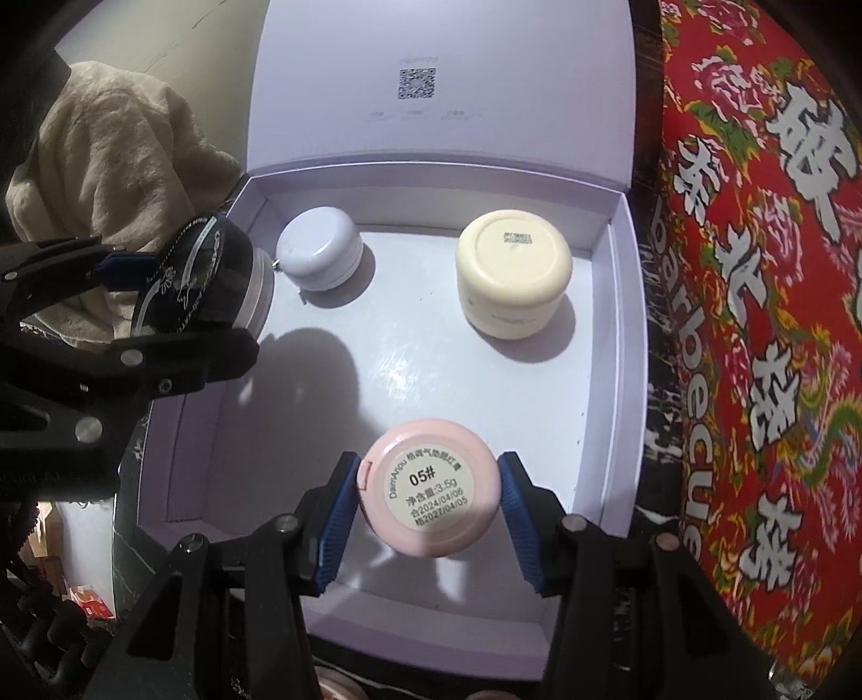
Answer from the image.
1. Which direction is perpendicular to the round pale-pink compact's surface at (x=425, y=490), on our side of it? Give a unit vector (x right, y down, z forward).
(0.00, -0.34, -0.94)
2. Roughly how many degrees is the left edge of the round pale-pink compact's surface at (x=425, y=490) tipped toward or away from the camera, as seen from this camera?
Away from the camera by 1°
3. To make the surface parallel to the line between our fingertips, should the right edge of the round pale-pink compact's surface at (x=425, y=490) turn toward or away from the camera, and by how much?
0°
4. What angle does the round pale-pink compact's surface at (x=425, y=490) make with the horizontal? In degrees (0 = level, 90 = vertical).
6°
